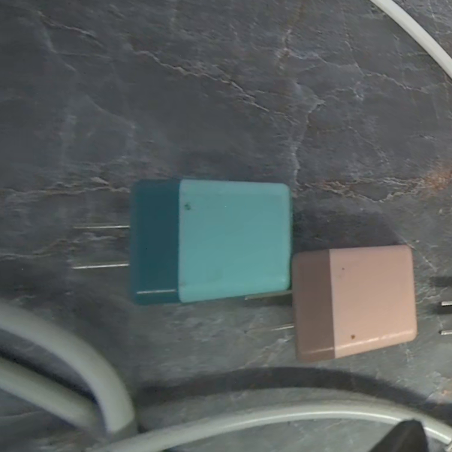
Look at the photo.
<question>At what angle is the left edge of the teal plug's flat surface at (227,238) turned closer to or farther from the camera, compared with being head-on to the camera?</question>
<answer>6° farther</answer>
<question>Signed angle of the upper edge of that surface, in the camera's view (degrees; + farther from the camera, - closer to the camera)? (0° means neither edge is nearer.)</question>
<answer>5</answer>
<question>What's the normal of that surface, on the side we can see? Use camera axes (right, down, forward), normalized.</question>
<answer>x=-0.11, y=-0.11, z=-0.99</answer>
